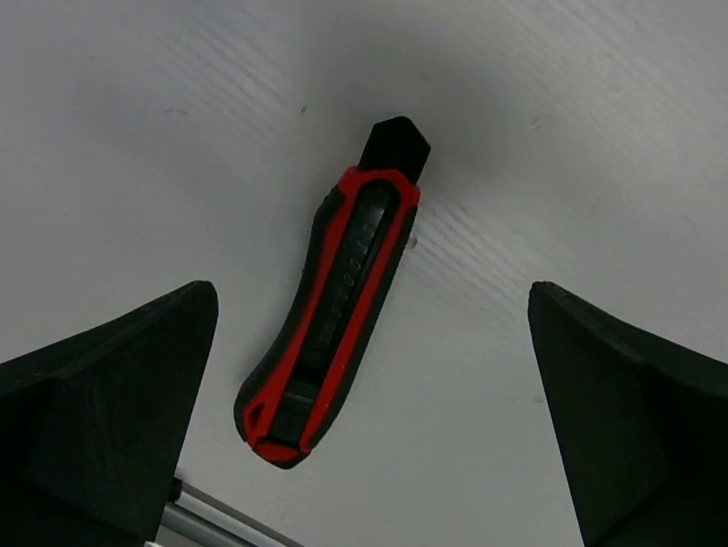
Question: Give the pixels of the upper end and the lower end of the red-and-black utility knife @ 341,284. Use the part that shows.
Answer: 413,121 and 263,460

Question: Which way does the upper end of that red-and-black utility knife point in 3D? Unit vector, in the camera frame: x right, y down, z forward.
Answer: [0.38, -0.82, -0.43]

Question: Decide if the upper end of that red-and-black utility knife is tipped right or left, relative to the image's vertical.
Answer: Right

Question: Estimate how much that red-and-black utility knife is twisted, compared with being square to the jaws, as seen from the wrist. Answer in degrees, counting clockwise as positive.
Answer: 27

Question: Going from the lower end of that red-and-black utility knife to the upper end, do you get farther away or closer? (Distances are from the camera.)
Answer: Closer

